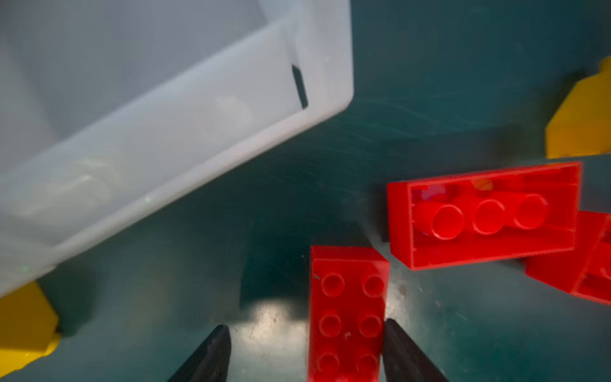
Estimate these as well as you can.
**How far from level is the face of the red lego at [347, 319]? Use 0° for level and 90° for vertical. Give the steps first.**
Normal (right, down, forward): x=0.02, y=0.02, z=-1.00
Up: x=0.03, y=0.06, z=-1.00
Result: 3°

